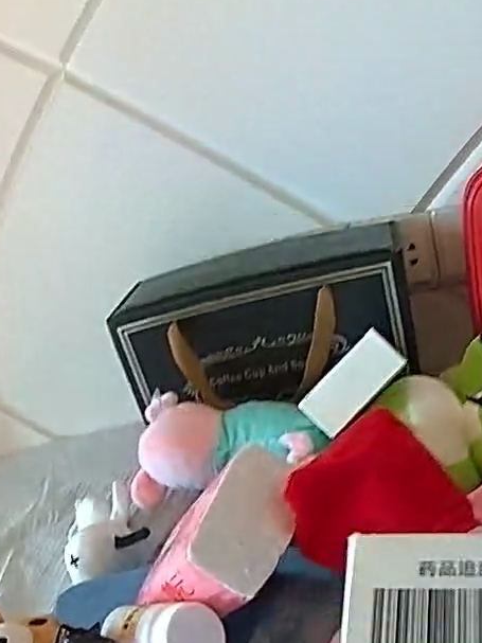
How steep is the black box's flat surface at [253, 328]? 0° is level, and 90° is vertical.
86°
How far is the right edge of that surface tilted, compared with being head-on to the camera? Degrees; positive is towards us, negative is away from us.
10
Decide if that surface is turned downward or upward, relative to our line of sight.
down
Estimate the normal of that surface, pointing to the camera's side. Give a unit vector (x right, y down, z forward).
[-0.18, 0.34, -0.92]
